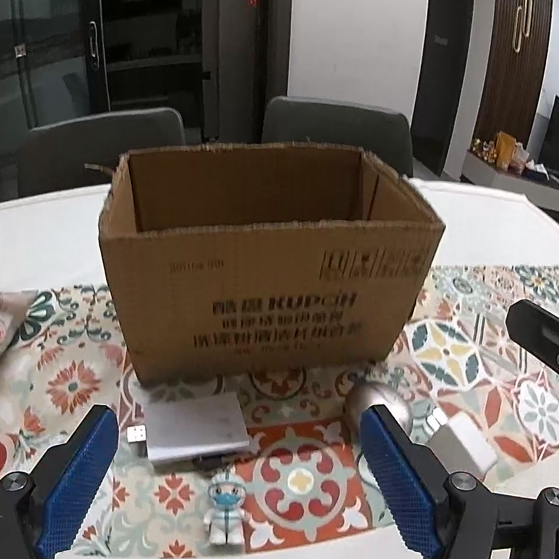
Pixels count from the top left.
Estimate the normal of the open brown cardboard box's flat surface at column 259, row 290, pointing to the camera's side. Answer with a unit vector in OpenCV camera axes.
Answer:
(0.20, 0.65, -0.73)
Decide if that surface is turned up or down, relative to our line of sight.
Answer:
down
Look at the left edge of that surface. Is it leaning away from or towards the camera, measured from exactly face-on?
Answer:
towards the camera
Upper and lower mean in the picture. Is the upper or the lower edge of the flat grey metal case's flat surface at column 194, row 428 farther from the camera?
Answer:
the upper edge
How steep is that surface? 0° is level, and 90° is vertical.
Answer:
0 deg
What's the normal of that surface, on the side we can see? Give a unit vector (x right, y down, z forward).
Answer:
(0.08, -0.77, -0.63)
